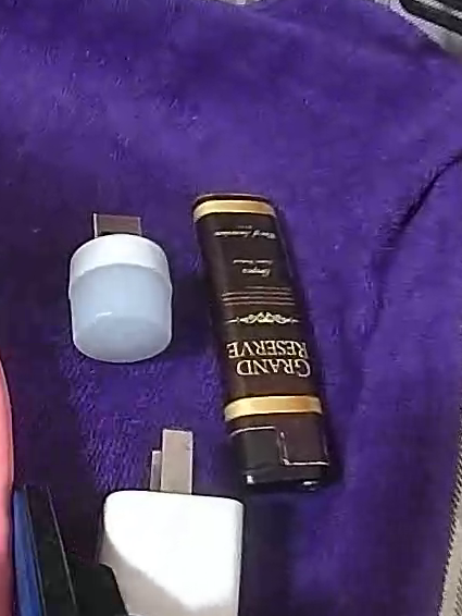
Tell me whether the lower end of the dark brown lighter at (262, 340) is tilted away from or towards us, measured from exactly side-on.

Towards.

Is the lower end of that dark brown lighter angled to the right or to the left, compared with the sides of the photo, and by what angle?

Right by 10°.

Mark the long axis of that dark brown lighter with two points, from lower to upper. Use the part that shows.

(285, 493) and (229, 188)

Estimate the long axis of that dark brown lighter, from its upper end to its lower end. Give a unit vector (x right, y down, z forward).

[0.15, 0.85, -0.50]

